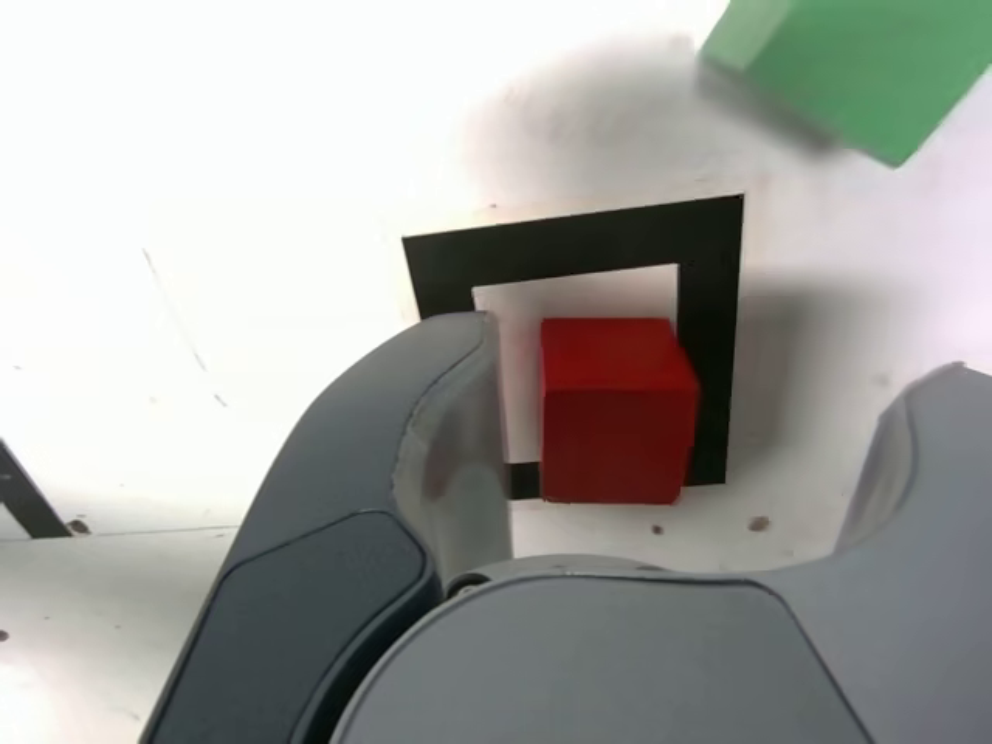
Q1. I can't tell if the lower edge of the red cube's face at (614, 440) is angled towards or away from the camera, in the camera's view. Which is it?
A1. away from the camera

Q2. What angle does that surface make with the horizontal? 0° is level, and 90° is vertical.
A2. 2°

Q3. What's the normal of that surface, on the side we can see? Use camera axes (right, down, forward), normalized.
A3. x=-0.06, y=0.50, z=-0.86

